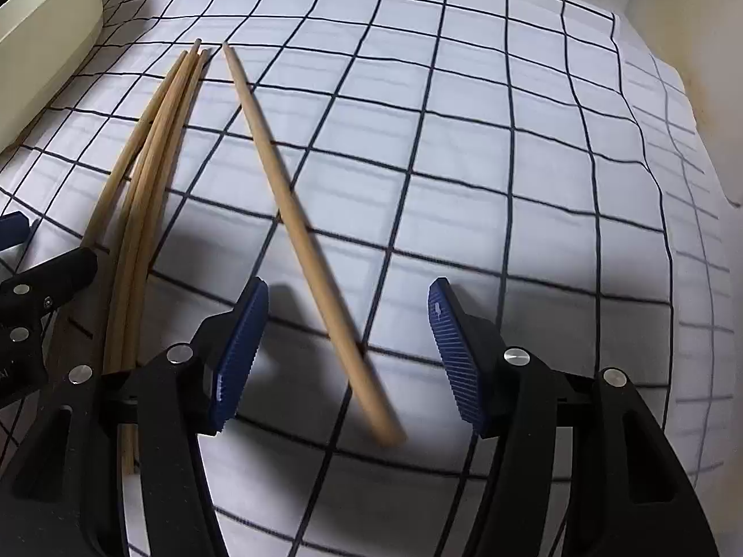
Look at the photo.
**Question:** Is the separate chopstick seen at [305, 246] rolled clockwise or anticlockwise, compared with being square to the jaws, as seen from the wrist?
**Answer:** Anticlockwise.

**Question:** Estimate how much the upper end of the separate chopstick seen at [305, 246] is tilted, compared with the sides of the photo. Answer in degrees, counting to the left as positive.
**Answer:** 23

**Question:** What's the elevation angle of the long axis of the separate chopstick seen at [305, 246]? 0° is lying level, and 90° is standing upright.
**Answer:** 0°.

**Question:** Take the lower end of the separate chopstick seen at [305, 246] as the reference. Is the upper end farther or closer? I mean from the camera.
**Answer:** Farther.

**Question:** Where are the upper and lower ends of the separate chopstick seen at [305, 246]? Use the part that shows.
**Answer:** [227, 41] and [396, 445]

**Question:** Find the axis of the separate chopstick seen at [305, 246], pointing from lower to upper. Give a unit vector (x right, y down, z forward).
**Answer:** [-0.43, -0.86, 0.27]

